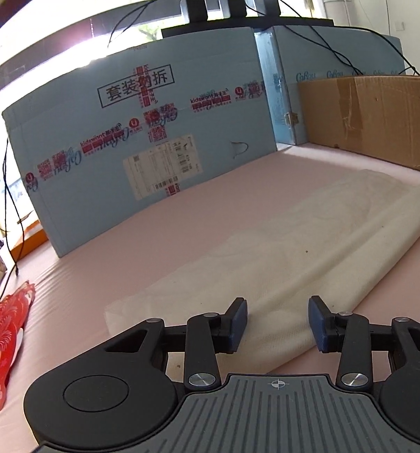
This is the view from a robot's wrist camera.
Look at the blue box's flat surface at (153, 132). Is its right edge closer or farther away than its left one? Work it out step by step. Normal (right, down, forward): (0.38, 0.29, -0.88)
Result: farther away
